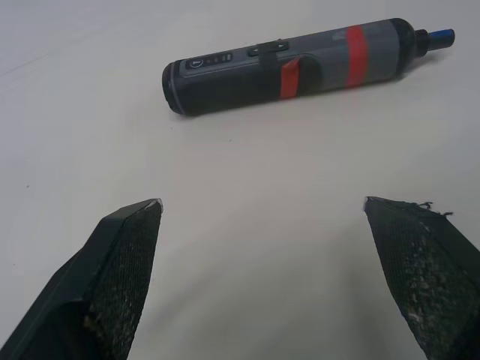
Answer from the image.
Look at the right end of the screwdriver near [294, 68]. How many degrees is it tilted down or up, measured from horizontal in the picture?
up by 12°
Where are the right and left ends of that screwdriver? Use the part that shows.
[454, 36] and [165, 95]
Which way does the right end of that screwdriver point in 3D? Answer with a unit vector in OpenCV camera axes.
[0.98, -0.15, -0.16]
